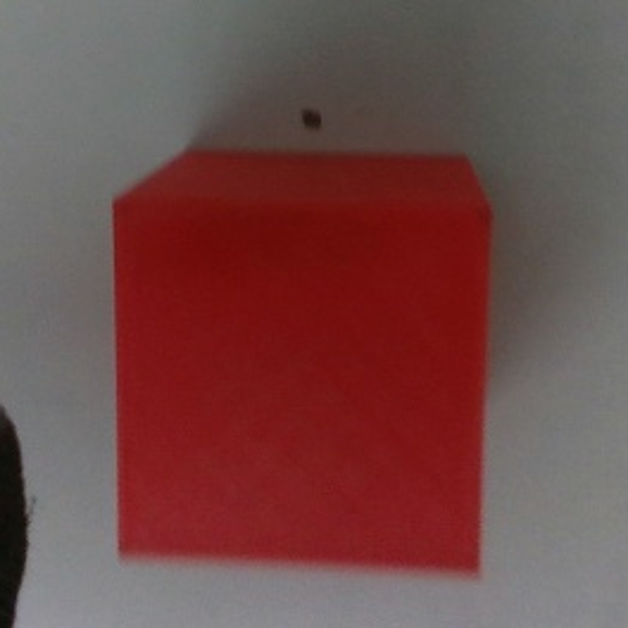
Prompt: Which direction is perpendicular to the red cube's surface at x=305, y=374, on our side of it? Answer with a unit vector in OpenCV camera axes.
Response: (-0.11, 0.20, -0.97)

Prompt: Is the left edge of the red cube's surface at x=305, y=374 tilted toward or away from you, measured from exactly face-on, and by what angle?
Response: 7 deg away from me

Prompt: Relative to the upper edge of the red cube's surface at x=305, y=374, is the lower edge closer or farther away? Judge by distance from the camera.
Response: farther away

